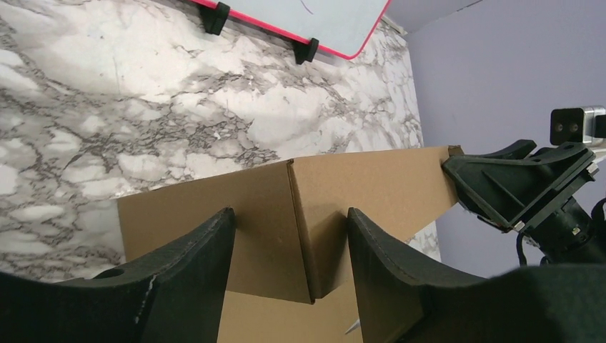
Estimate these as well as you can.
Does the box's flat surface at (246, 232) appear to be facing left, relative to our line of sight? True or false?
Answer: true
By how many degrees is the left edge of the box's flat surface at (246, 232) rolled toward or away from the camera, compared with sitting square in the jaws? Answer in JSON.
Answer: {"direction": "away", "degrees": 40}
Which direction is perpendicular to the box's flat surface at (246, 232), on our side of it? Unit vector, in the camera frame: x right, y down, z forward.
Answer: (-0.64, 0.04, -0.77)
